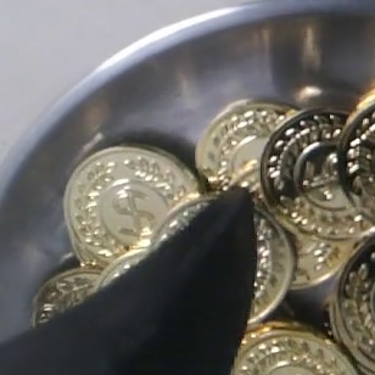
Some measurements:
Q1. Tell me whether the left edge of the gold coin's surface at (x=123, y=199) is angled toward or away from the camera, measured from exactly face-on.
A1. Away from the camera

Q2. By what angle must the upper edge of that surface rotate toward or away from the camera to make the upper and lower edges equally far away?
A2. Turn it 24° away from the camera

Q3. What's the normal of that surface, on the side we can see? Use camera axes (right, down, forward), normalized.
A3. (-0.31, 0.37, -0.88)

